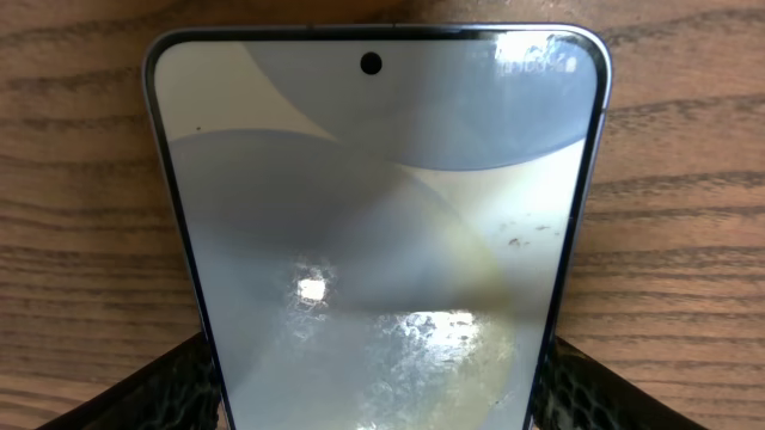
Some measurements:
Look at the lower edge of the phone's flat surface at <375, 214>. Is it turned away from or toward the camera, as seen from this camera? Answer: Away from the camera
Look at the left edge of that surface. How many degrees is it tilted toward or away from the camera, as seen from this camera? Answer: Away from the camera by 4 degrees
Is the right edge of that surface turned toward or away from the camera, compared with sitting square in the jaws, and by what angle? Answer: Toward the camera by 3 degrees
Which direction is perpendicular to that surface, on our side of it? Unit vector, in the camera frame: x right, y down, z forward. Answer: (-0.05, 0.43, -0.90)
